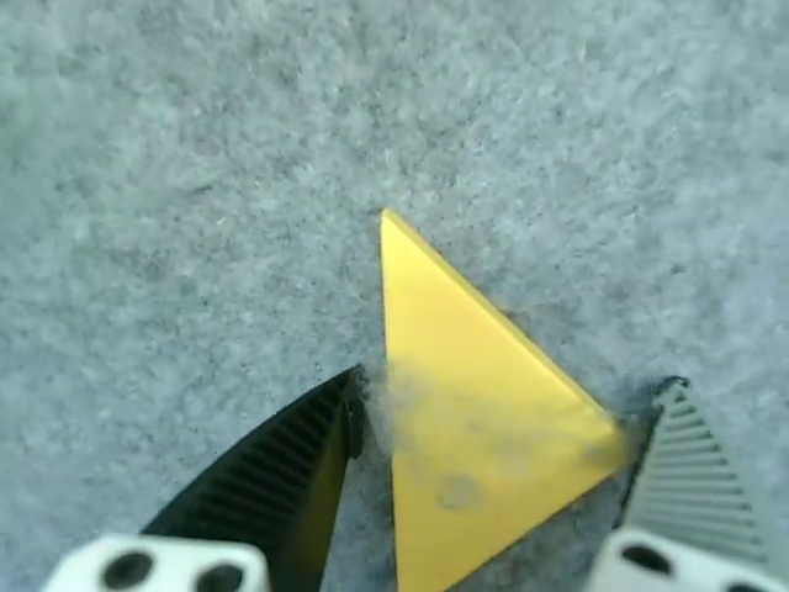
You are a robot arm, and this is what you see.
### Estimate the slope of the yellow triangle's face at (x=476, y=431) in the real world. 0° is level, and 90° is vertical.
4 deg.

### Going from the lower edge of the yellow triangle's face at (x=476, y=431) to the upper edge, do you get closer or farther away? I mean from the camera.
Closer.

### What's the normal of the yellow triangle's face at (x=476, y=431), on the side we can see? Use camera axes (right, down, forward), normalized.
[-0.10, 0.30, -0.95]

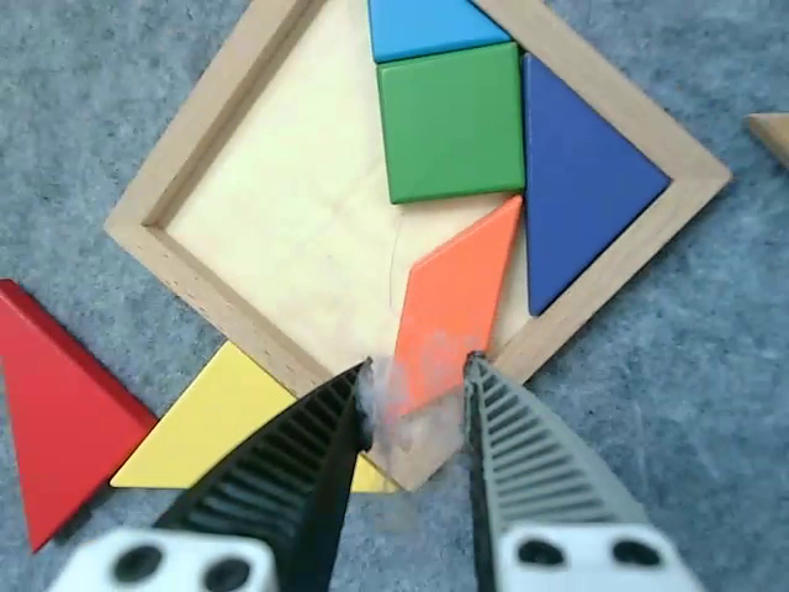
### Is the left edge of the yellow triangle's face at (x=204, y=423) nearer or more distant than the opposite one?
More distant.

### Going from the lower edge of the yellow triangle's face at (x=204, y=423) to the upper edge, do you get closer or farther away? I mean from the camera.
Closer.

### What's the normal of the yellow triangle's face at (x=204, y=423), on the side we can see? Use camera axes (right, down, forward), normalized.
[-0.13, 0.20, -0.97]

